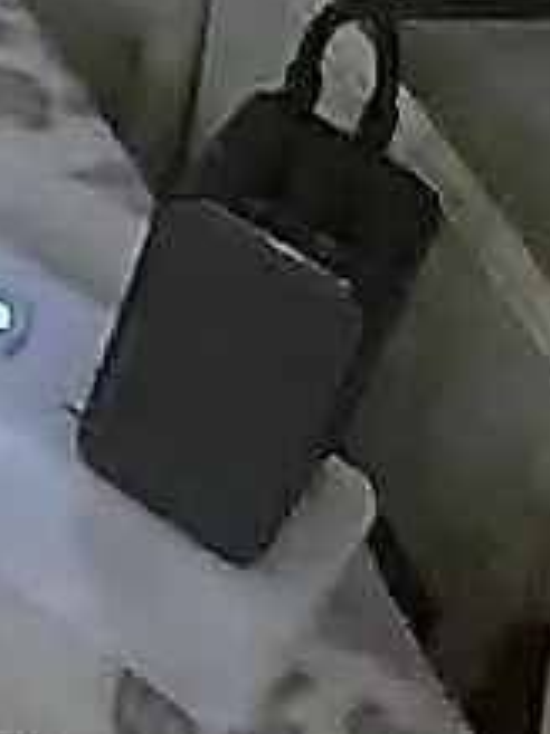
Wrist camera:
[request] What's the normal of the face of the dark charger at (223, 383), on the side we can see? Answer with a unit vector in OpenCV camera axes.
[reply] (-0.35, 0.55, -0.76)
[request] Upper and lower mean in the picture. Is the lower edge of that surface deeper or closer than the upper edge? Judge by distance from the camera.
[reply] Deeper.
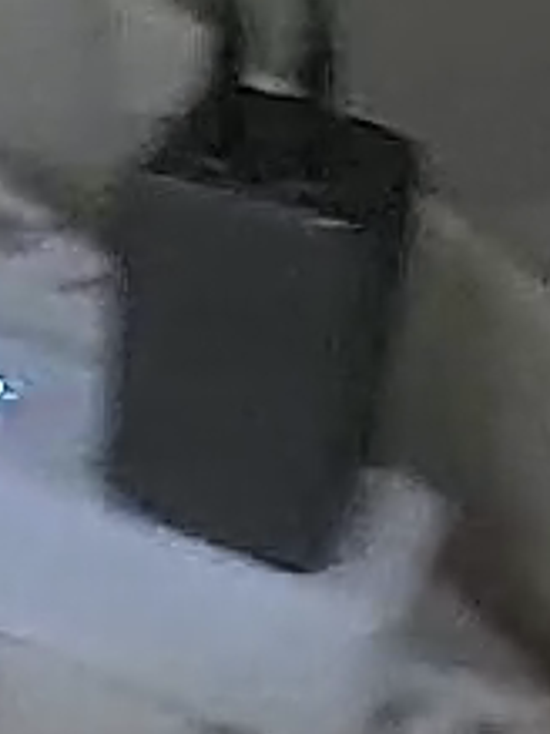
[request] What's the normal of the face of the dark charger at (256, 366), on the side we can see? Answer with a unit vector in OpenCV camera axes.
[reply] (-0.25, 0.50, -0.83)
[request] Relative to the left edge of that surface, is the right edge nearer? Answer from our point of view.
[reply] Yes.
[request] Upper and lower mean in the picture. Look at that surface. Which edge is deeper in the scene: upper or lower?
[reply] Lower.
